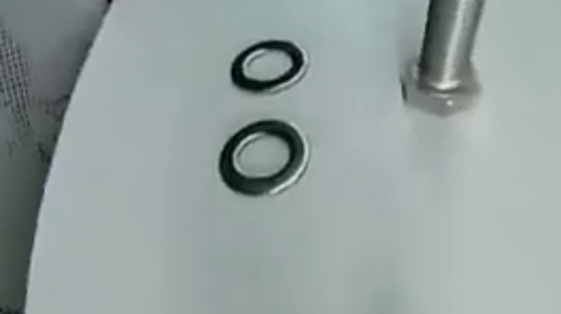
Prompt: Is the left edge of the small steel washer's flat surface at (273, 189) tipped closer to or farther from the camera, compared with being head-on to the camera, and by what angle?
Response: 13 deg farther.

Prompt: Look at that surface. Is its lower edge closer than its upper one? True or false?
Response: True.

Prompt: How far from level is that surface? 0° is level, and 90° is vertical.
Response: 1 deg.

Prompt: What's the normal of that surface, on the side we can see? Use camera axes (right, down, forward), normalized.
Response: (-0.18, -0.56, -0.81)

